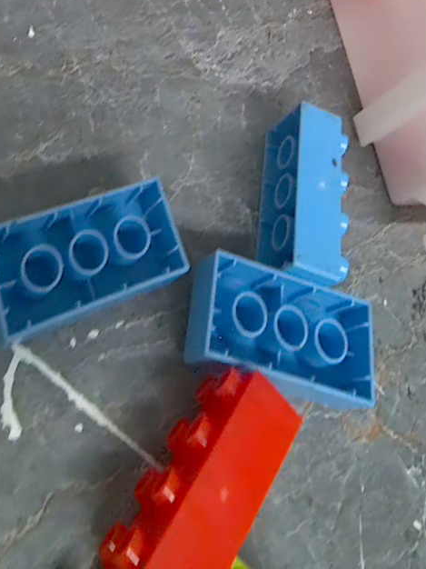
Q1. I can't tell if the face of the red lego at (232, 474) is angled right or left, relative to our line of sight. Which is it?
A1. Right

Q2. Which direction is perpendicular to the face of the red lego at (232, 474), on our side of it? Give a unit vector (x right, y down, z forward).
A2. (0.43, -0.19, -0.88)

